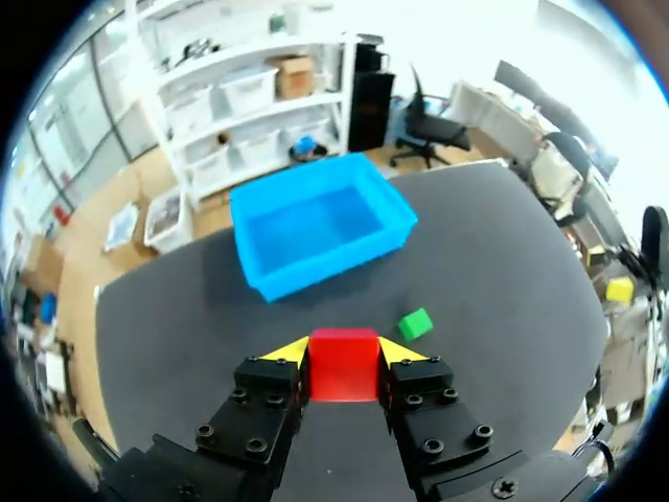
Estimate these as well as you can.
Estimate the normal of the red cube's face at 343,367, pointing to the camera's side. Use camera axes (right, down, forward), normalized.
(-0.02, -0.22, -0.98)

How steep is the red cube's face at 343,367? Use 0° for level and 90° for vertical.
20°

